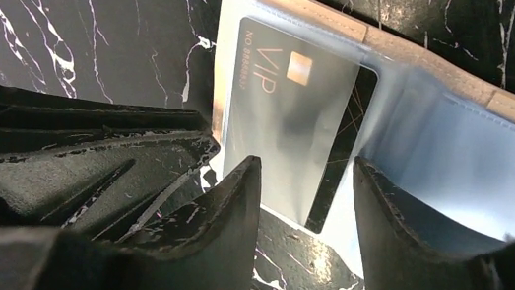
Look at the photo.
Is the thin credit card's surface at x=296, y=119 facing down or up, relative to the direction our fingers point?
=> up
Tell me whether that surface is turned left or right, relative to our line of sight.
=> left
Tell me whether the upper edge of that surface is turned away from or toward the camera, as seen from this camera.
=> toward
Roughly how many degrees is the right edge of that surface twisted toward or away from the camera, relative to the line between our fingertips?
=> toward by 30°
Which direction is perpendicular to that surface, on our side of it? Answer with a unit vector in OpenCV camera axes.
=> (-0.60, 0.45, -0.67)
